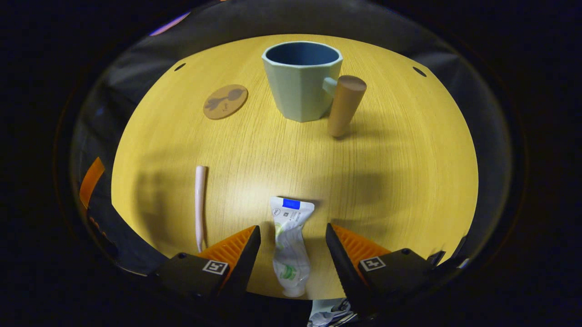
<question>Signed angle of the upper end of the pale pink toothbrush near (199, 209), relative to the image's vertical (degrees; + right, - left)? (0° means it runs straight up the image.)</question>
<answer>-1</answer>
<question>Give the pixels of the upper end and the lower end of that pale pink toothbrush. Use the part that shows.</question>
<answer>(202, 165) and (203, 252)</answer>
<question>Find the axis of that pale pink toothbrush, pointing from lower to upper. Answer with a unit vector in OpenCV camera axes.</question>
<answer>(0.04, -0.98, 0.21)</answer>
